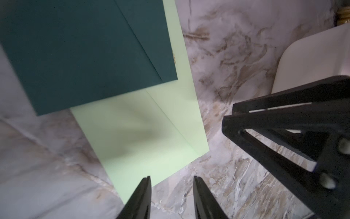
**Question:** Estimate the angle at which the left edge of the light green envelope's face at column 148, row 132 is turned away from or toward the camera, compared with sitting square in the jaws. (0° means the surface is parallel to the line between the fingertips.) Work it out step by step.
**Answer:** Normal (right, down, forward): x=0.41, y=0.15, z=-0.90
Line between the fingertips: x=1.00, y=0.00, z=0.01
Result: 23 deg toward

